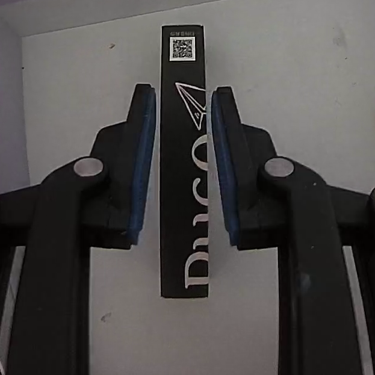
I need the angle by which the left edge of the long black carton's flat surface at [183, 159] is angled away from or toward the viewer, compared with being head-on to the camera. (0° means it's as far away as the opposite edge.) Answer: Toward by 3 degrees.
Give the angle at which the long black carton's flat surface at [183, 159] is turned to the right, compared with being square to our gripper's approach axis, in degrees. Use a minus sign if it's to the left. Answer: 2
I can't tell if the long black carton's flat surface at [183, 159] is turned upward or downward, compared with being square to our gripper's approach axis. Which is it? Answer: Up.
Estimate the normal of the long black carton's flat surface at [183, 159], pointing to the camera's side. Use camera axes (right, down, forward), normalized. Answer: (0.06, 0.01, -1.00)
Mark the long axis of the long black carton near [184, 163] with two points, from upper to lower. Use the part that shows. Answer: [186, 25] and [180, 298]
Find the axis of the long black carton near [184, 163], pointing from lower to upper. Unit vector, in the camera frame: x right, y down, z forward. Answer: (0.02, -1.00, -0.01)
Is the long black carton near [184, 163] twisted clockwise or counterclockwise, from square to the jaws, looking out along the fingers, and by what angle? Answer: CW by 2 degrees.
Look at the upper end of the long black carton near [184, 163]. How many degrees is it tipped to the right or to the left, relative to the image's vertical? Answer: Right by 1 degree.
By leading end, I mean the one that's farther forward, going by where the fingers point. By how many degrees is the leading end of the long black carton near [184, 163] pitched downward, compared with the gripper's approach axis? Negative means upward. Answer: -46
